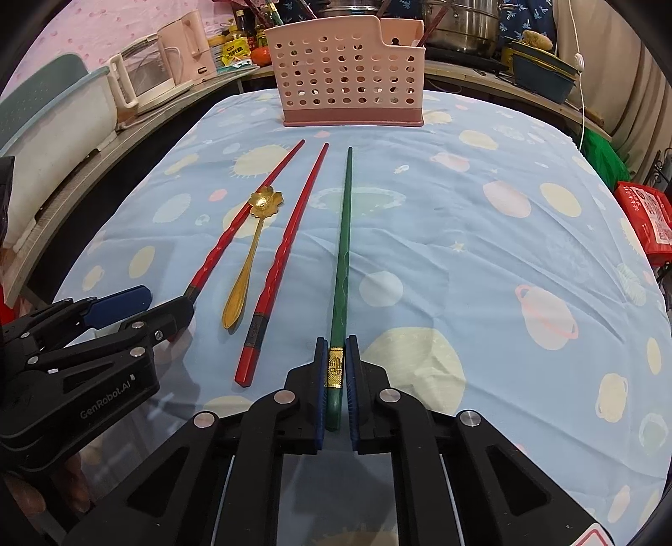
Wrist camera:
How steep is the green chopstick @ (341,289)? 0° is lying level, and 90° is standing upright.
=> 2 degrees
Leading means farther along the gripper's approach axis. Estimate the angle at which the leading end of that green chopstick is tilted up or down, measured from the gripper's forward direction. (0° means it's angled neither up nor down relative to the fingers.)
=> up by 40 degrees
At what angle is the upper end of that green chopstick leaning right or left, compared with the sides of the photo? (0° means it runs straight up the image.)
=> right by 4 degrees
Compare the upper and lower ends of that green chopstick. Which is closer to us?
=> lower
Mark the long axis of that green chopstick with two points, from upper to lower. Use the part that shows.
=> (350,147) and (331,431)
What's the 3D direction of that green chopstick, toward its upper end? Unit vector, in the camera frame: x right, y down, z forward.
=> [0.07, -0.79, 0.60]
